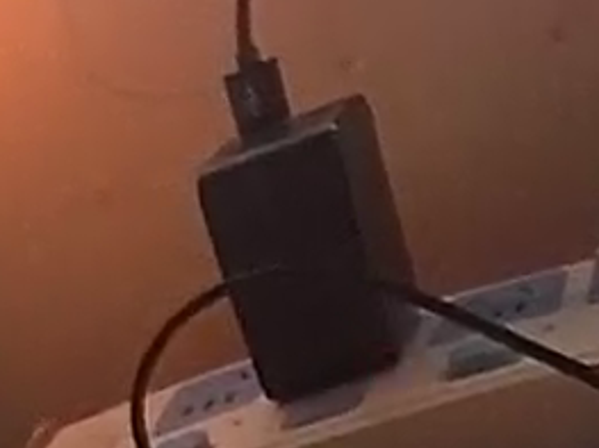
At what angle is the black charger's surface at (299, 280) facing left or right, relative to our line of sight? Left by 8°.
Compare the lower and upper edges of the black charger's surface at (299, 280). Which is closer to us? Upper.
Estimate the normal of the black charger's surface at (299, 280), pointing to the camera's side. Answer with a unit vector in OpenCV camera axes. [-0.14, 0.26, -0.96]
